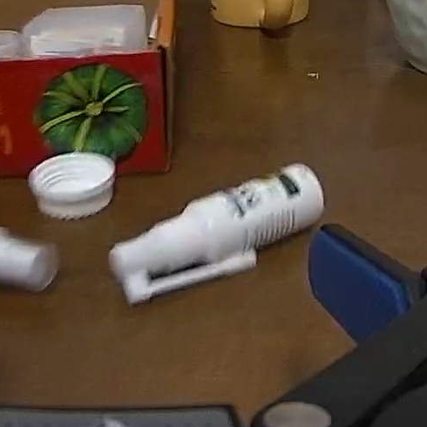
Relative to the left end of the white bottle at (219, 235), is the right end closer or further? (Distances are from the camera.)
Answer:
Further
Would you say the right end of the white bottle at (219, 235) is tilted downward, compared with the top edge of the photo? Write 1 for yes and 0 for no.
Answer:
0
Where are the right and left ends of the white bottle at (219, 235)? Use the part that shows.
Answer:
(321, 185) and (116, 280)
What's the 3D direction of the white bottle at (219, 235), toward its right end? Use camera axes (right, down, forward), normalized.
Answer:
x=0.87, y=-0.39, z=0.30
